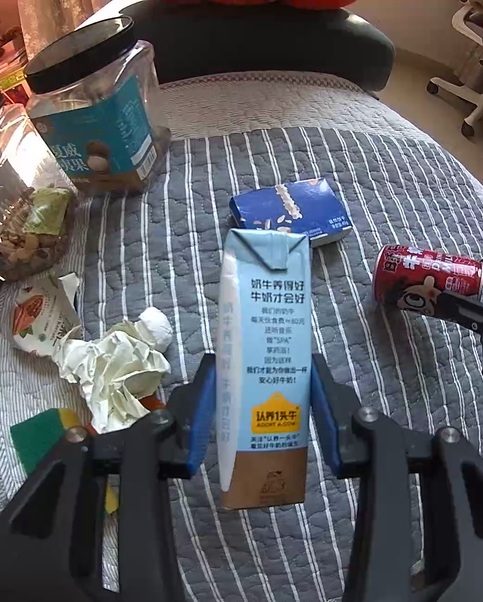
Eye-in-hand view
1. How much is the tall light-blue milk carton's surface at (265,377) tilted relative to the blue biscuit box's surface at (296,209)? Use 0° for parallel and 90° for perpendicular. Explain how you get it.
Normal (right, down, forward): x=0.10, y=-0.20, z=-0.97
Other normal: x=0.05, y=-0.28, z=-0.96
Result: 5 degrees
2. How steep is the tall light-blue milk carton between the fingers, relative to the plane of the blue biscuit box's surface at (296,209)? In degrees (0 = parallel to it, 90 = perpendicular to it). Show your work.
Ends: lower (262,510); upper (264,228)
Axis, upper to lower (right, down, forward): x=-0.02, y=0.98, z=-0.21
Other normal: x=0.05, y=-0.28, z=-0.96
Result: 4 degrees
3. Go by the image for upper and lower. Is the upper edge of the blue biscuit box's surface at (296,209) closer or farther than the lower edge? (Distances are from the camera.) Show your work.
Normal (right, down, forward): x=0.05, y=-0.28, z=-0.96
Result: Farther
